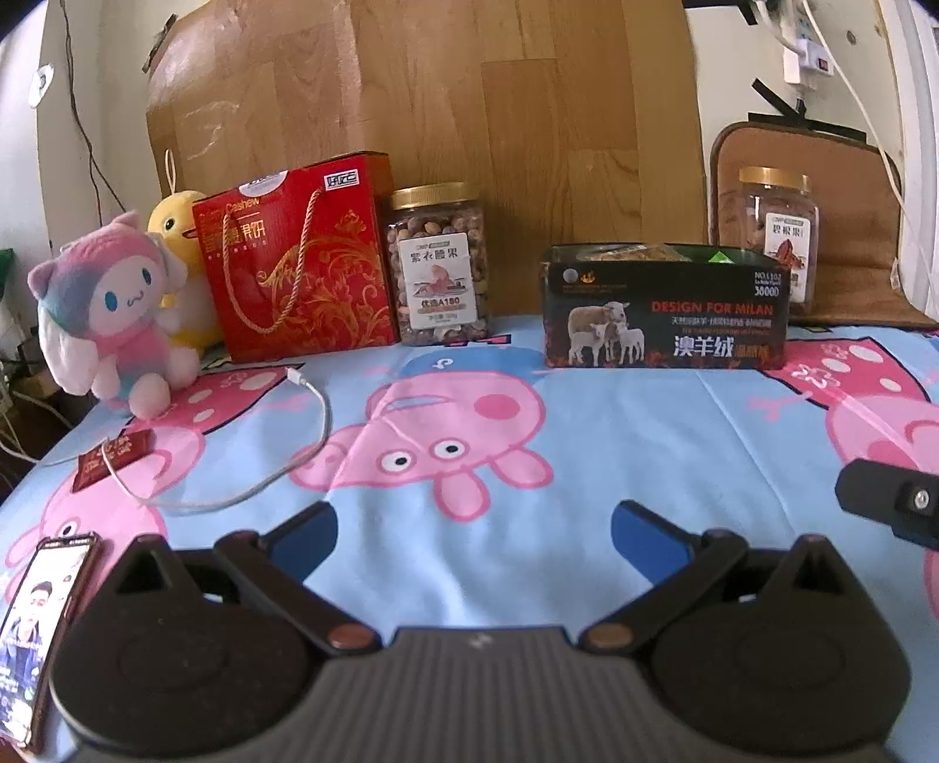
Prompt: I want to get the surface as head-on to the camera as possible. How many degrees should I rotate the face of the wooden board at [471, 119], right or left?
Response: turn it right by 5°

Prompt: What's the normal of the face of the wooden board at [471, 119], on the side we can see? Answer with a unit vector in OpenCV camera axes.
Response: x=-0.08, y=0.46, z=-0.88

